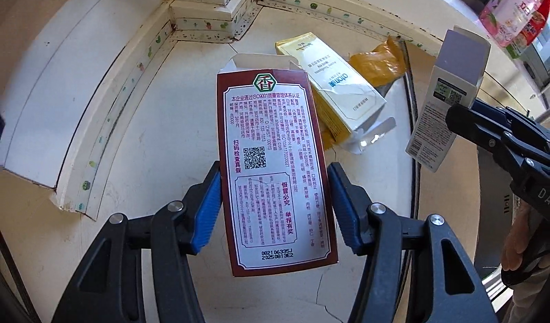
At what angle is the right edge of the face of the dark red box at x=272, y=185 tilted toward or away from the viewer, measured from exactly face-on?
4° away from the viewer
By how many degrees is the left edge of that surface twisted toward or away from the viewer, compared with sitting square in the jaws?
3° toward the viewer
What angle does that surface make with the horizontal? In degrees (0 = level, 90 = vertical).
5°
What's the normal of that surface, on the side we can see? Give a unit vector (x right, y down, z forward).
(0.08, -0.17, -0.98)
